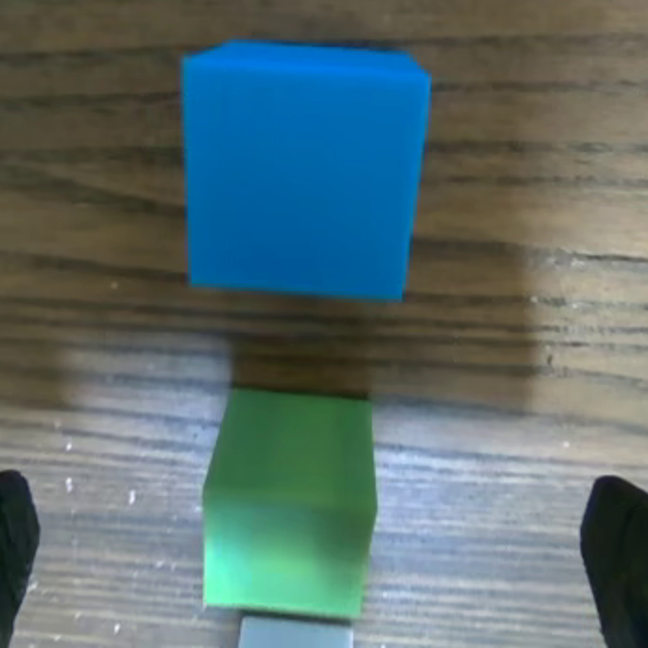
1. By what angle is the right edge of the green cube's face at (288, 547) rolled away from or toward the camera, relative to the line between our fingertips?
2 degrees toward the camera
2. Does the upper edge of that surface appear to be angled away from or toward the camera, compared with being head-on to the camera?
toward the camera
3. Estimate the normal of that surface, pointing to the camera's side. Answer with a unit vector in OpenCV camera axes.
[-0.02, 0.42, -0.91]
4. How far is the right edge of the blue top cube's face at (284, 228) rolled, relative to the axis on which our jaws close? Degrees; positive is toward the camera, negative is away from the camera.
3
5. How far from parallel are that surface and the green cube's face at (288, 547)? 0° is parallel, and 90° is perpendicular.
2 degrees
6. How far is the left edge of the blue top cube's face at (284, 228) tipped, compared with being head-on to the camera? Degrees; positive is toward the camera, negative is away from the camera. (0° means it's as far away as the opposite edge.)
-7
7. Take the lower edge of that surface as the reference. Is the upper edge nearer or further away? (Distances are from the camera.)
nearer
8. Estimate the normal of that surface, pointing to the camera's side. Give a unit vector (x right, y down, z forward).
[-0.05, 0.43, -0.90]
